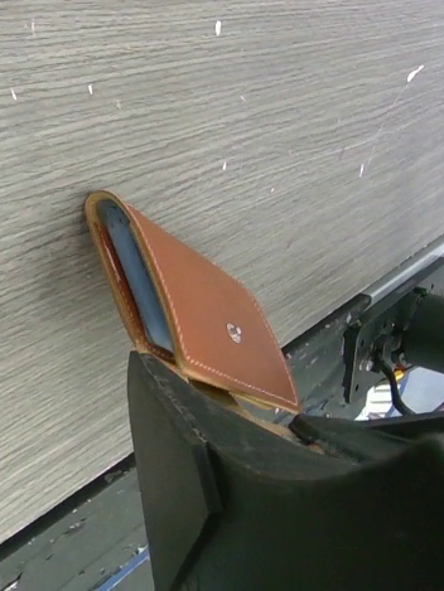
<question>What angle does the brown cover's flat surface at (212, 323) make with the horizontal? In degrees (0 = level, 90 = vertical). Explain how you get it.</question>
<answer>Normal (right, down, forward): (0.81, -0.48, -0.33)
Up: (0.82, 0.24, -0.52)
Result: 44°</answer>
